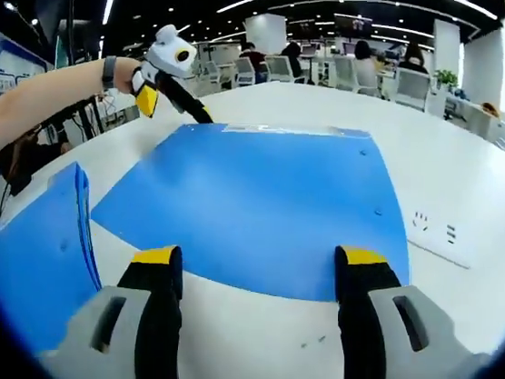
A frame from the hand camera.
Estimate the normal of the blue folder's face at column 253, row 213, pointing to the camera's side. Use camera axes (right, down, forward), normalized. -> [-0.10, -0.74, -0.67]
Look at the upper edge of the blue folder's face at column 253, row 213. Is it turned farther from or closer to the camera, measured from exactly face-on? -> Farther from the camera.
